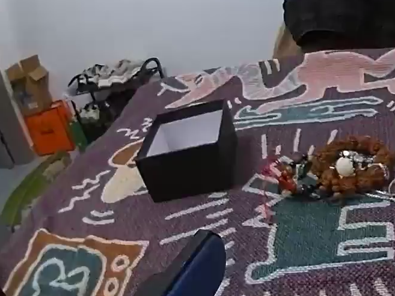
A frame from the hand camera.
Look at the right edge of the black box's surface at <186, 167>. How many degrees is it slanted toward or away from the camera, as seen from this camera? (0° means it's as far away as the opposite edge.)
Toward the camera by 11°.

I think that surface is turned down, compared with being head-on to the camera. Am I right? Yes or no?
Yes.

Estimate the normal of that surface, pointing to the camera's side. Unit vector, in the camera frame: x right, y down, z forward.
[-0.15, 0.49, -0.86]

